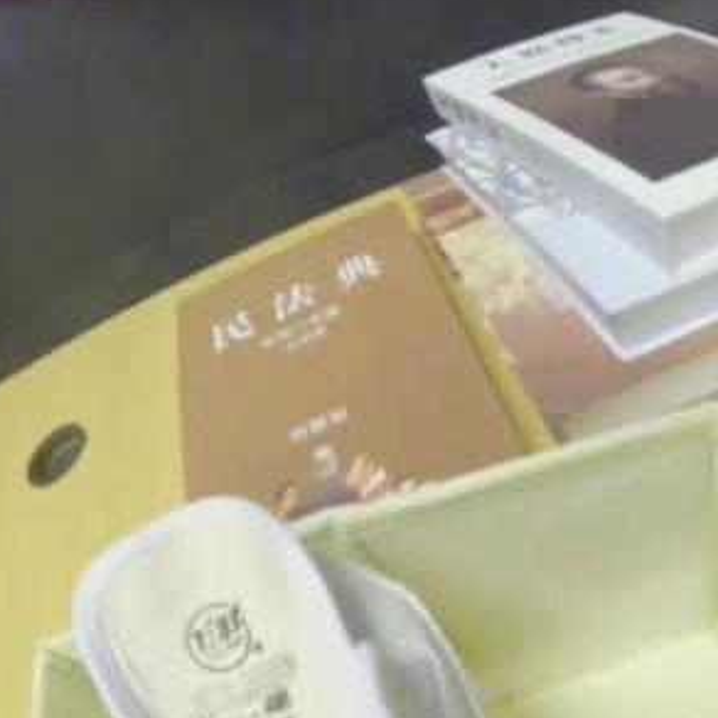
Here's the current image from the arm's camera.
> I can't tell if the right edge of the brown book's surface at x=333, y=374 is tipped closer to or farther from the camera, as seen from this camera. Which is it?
Closer
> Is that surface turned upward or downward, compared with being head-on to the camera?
Up
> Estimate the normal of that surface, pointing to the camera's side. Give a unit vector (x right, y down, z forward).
x=-0.39, y=-0.68, z=-0.62
